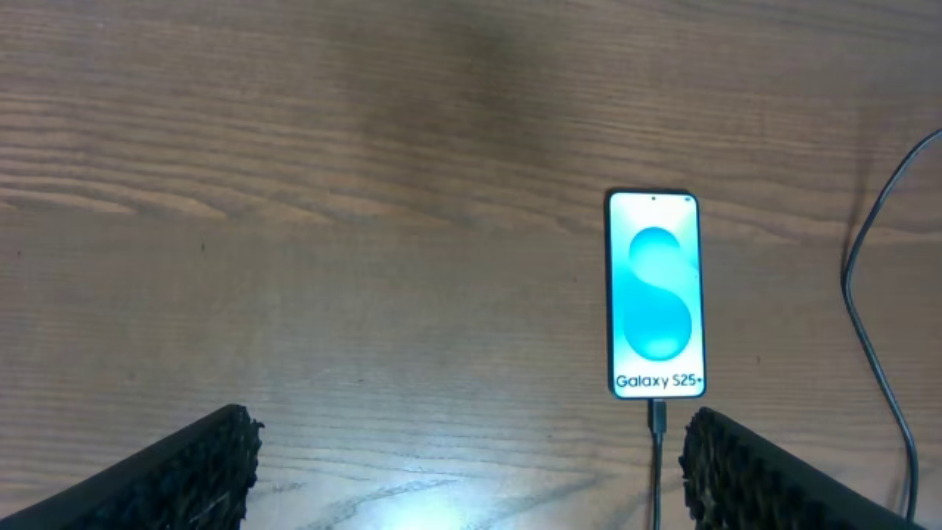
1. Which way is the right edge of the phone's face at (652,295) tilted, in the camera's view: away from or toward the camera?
away
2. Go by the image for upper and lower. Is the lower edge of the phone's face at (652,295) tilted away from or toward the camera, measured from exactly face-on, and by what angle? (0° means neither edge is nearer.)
toward by 3 degrees
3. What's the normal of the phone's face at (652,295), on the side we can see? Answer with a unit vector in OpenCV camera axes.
[0.10, -0.11, -0.99]
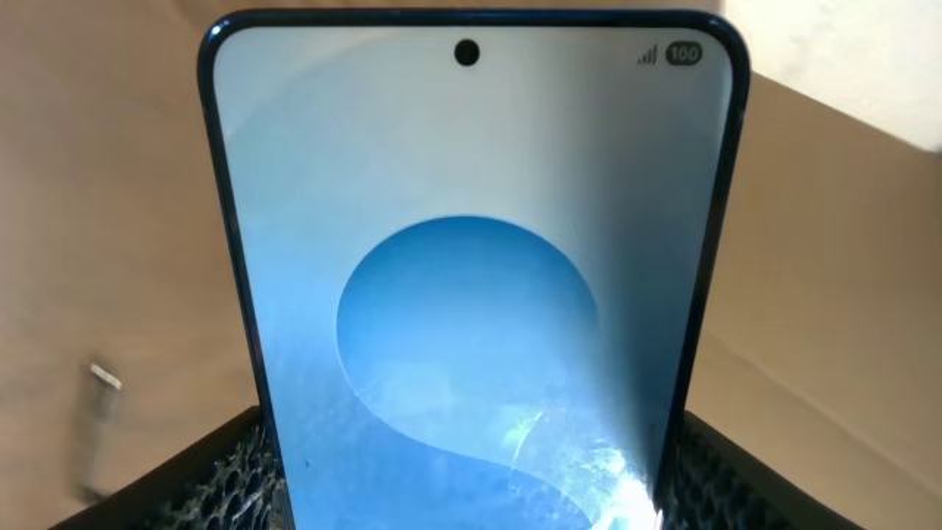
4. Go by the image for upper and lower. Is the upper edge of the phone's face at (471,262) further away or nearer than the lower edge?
nearer
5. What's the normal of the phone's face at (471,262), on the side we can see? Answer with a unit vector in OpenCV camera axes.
[-0.03, 0.33, -0.94]
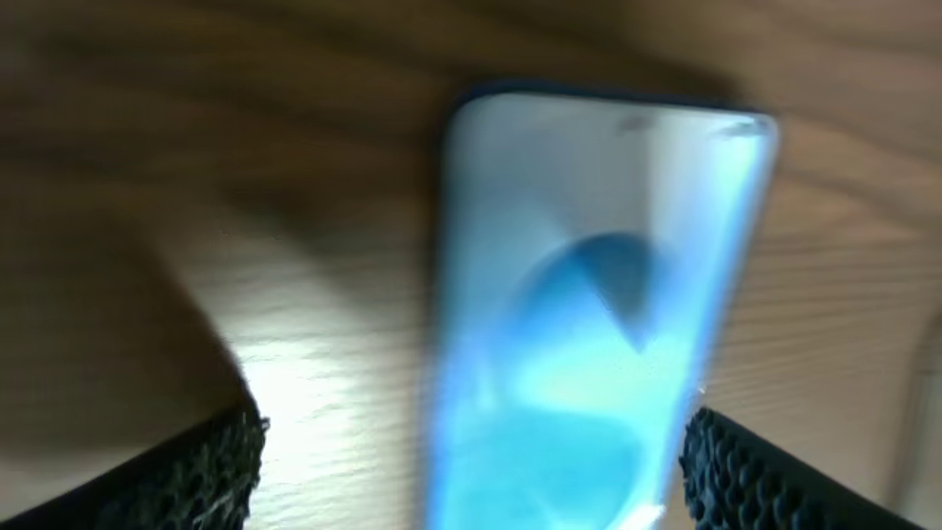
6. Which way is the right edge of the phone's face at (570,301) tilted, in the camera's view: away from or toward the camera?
away
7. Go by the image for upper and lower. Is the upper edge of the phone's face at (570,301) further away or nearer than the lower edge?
nearer
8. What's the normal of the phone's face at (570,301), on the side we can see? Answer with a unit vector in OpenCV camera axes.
[0.33, 0.33, -0.88]
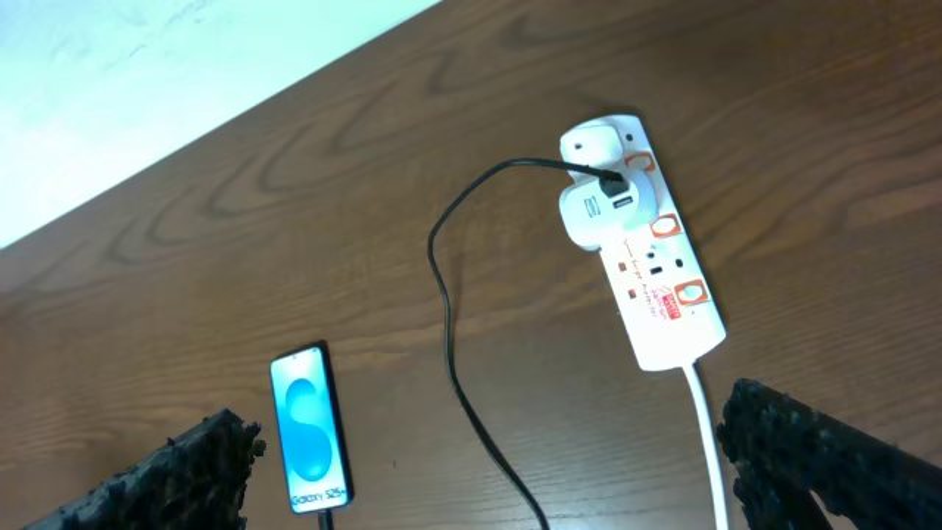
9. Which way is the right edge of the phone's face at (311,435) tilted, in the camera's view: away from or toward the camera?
toward
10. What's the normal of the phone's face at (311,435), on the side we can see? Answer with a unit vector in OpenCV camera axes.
[-0.39, -0.13, -0.91]
